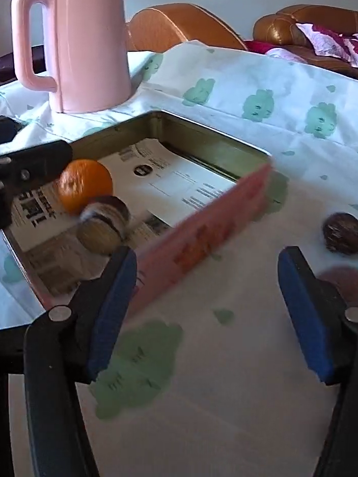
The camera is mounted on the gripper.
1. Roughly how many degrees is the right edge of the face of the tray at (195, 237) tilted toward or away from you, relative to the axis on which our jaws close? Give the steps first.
Normal (right, down, forward): [0.69, 0.46, -0.55]
Line between the fingertips: [1.00, 0.01, -0.08]
Result: 48° away
